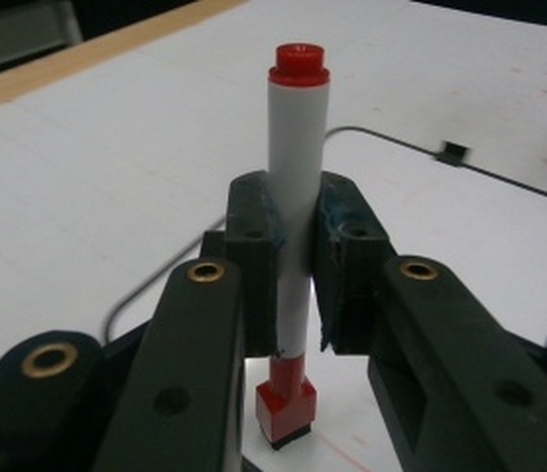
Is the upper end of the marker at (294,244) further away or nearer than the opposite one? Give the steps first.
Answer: Ends: upper (300,44); lower (288,448)
Axis, lower to upper (right, down, forward): [0.01, -0.90, -0.43]
Result: Nearer
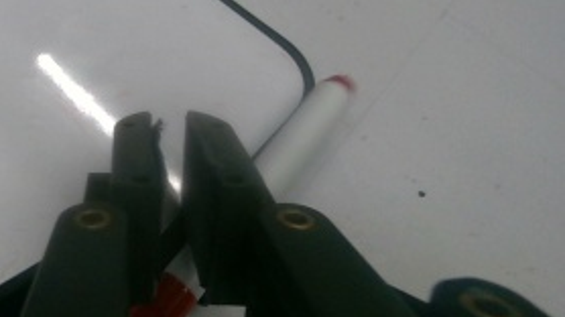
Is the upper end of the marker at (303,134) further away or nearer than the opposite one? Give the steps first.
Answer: Ends: upper (347,76); lower (262,189)
Axis, lower to upper (right, down, forward): [0.47, -0.64, 0.61]
Result: Further away
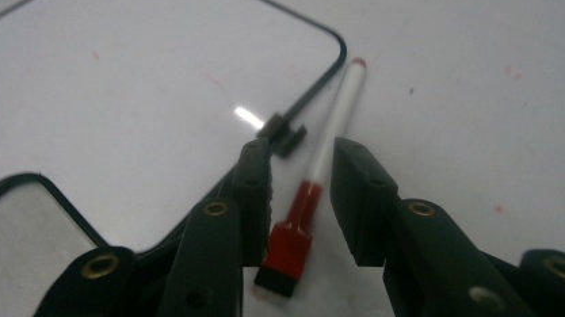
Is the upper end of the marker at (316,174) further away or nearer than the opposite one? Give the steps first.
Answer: Ends: upper (360,58); lower (272,291)
Axis, lower to upper (right, down, forward): [0.37, -0.82, 0.44]
Result: Further away
